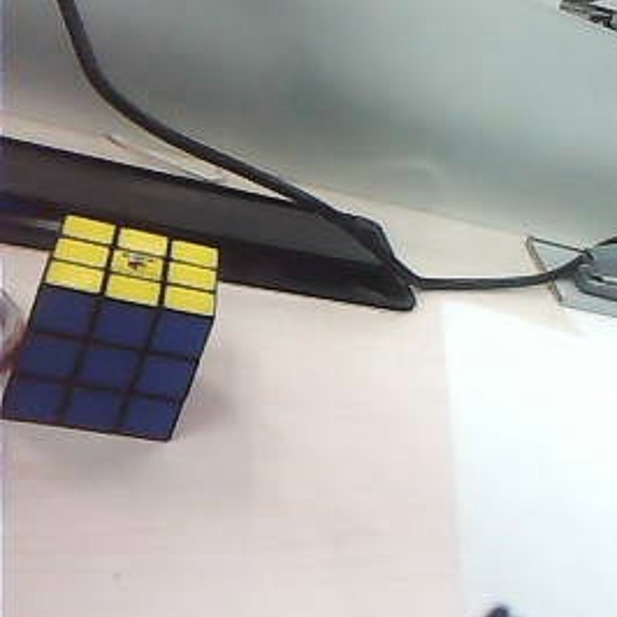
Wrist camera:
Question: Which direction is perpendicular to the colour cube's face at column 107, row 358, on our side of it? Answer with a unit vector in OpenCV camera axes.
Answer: (0.06, 0.50, -0.87)

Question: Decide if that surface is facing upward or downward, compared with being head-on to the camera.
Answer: Down.

